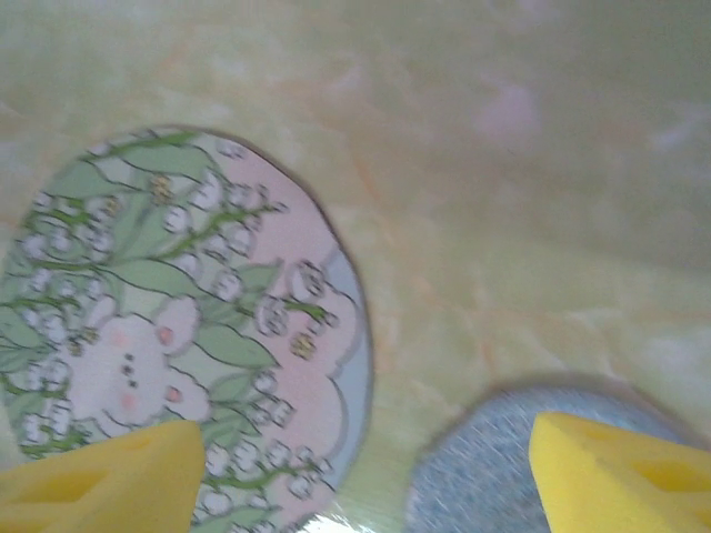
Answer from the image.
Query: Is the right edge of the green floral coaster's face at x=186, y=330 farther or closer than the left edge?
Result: Closer.
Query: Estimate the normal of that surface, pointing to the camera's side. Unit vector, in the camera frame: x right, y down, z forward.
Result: [-0.24, 0.02, -0.97]
